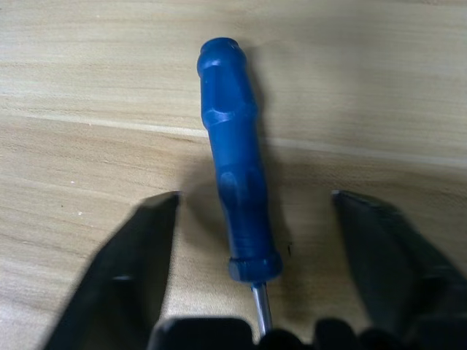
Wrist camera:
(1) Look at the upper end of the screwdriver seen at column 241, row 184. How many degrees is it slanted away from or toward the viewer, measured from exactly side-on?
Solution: Away by 8°.
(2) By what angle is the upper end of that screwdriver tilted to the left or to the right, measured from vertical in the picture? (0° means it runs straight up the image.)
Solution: Left by 10°.
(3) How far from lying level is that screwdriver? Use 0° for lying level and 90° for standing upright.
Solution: 5°.
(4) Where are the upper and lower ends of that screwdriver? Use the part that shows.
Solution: column 215, row 38 and column 267, row 334
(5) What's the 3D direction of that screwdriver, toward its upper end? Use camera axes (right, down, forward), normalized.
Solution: (-0.17, -0.98, 0.14)
